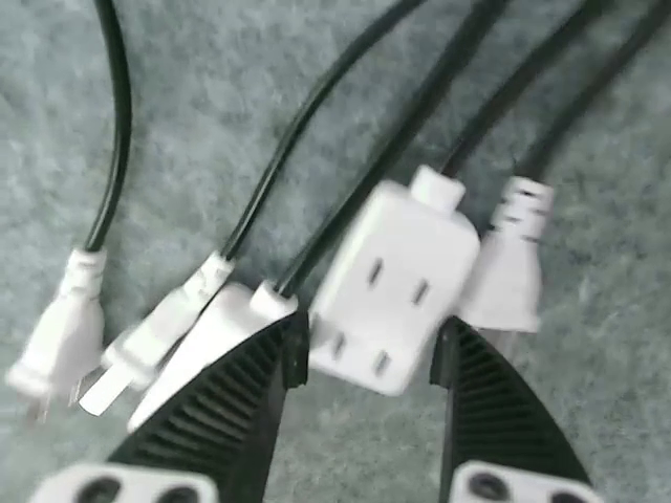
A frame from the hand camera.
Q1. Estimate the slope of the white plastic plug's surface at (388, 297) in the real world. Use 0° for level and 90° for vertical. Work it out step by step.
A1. Normal (right, down, forward): x=0.00, y=0.30, z=-0.96
Up: x=-0.05, y=0.36, z=-0.93
Result: 5 degrees

